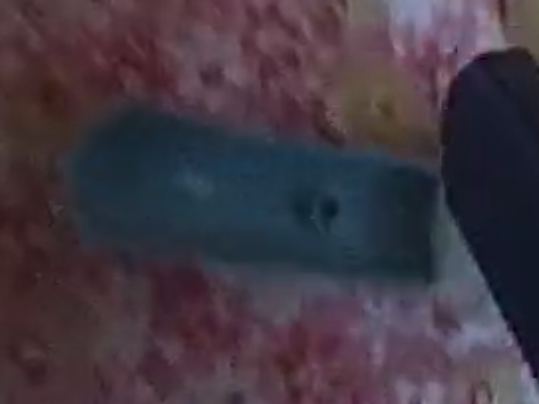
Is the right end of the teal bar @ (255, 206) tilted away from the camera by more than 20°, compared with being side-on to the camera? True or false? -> True
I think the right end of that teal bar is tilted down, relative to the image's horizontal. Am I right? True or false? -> True
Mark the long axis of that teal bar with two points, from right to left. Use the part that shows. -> (445, 237) and (66, 167)
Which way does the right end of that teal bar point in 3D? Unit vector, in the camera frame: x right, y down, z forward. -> x=0.85, y=0.17, z=0.50
